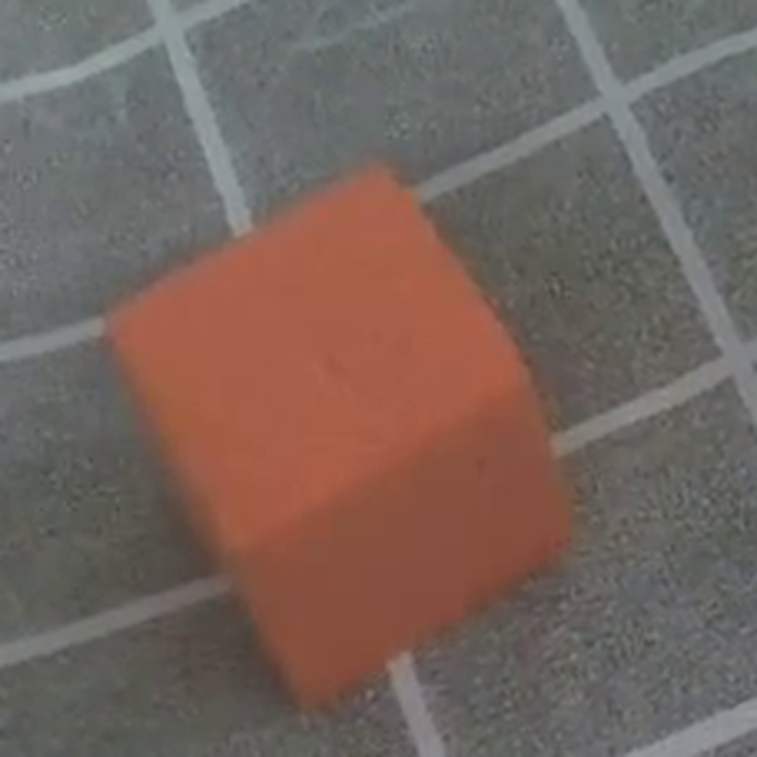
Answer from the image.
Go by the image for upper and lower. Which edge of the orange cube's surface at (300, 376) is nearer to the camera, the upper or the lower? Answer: Lower.
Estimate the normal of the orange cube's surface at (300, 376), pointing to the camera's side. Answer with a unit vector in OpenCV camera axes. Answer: (-0.13, -0.52, -0.85)
